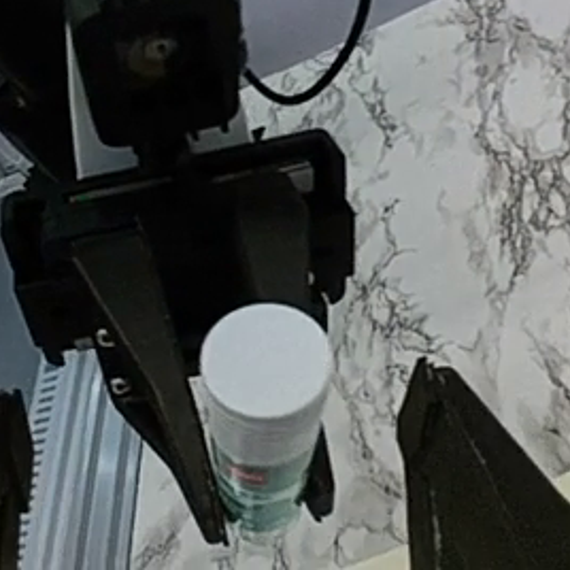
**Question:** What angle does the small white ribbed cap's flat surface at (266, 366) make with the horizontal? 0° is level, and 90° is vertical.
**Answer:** 29 deg

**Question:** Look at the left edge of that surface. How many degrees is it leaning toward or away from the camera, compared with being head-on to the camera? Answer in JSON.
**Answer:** {"direction": "away", "degrees": 3}

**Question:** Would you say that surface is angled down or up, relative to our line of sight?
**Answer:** Up

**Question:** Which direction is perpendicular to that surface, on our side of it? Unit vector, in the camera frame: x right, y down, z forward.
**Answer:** (-0.04, -0.36, -0.93)

